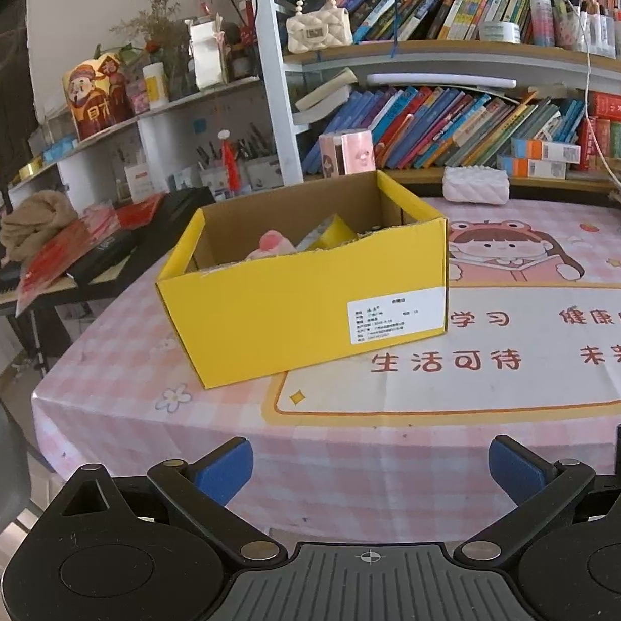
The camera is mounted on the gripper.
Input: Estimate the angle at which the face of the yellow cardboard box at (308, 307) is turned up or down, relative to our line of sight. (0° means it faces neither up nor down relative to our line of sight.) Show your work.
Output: Normal (right, down, forward): x=0.12, y=0.52, z=-0.85
Result: down by 31 degrees
